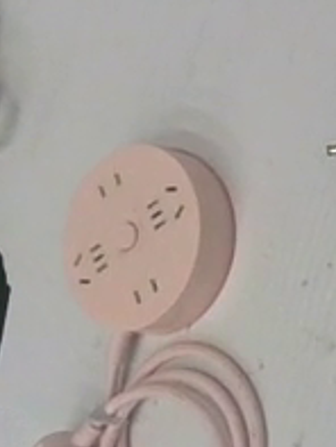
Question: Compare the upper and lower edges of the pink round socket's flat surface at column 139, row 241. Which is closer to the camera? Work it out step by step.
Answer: Normal (right, down, forward): [-0.66, -0.13, -0.74]
Result: the lower edge

